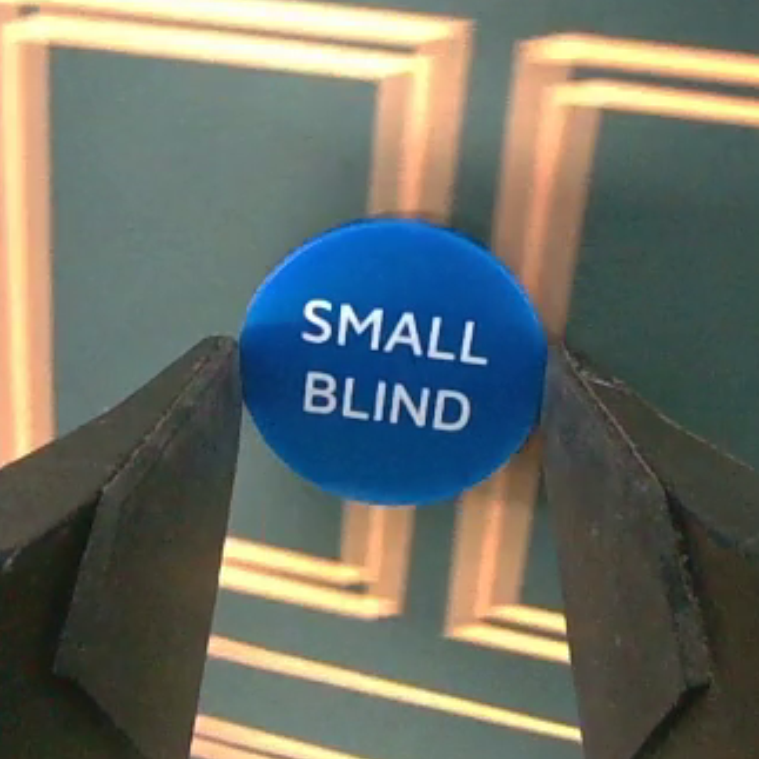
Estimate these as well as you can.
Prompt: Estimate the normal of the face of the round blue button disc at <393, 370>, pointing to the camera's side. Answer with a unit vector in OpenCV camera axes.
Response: [-0.13, 0.33, -0.93]

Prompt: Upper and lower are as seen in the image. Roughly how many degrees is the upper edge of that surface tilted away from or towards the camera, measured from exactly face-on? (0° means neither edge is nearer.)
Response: Towards by 19 degrees

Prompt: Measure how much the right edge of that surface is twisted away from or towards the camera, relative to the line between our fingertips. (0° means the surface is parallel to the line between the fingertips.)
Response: Towards by 6 degrees

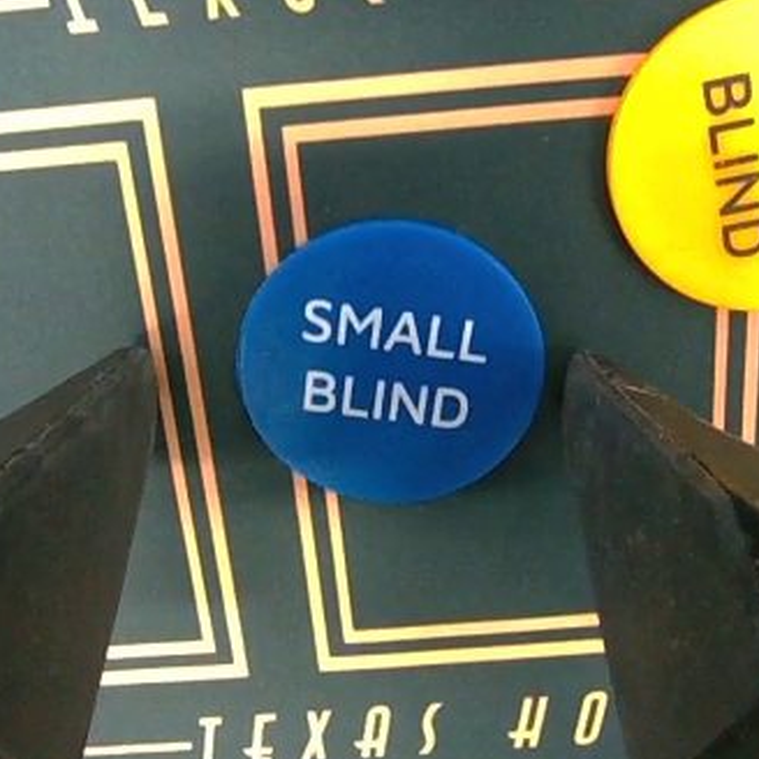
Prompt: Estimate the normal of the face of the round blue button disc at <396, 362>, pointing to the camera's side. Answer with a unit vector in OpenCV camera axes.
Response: [-0.01, 0.42, -0.91]

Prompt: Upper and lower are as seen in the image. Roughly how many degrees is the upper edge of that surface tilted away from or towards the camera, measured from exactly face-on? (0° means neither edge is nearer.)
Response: Towards by 24 degrees

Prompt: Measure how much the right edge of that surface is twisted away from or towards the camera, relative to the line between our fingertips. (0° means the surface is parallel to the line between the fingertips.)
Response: Towards by 1 degree

